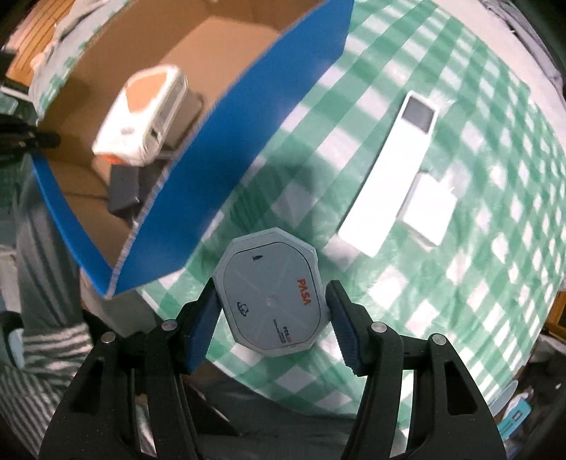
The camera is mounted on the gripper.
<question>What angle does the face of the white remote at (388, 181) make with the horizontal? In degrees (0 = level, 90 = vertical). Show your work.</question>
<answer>Normal (right, down, forward): x=-0.15, y=-0.01, z=-0.99
Up: x=-0.13, y=0.01, z=-0.99
Result: 2°</answer>
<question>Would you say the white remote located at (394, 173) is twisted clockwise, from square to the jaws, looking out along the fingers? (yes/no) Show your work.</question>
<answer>Ends: upper (424, 97); lower (355, 247)
Axis, lower to upper (right, down, forward): x=0.51, y=-0.86, z=-0.07
Fingers: x=-0.04, y=-0.26, z=0.97
Result: Yes</answer>
